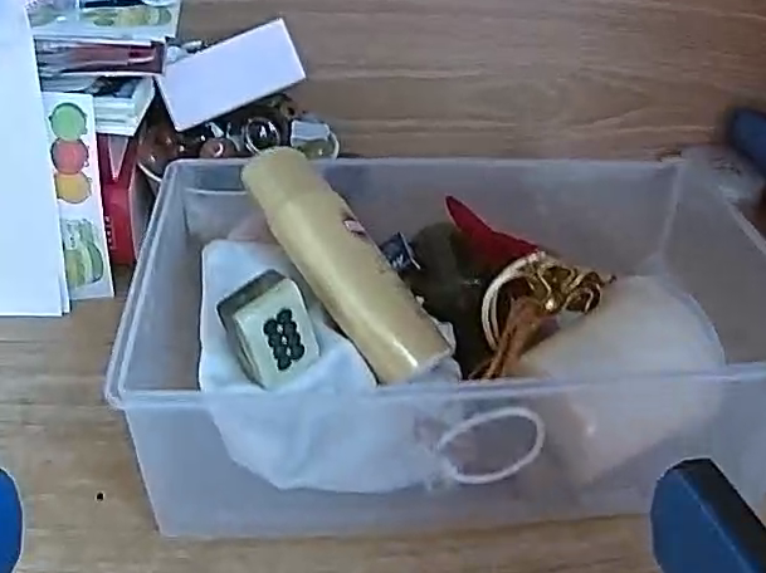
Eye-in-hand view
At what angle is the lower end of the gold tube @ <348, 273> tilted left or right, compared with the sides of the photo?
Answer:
35° right.
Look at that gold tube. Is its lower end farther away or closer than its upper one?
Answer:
Closer.
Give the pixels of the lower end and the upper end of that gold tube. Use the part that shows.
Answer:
<434, 396> and <262, 151>
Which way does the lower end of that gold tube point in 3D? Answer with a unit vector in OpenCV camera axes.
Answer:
(0.57, 0.80, -0.17)
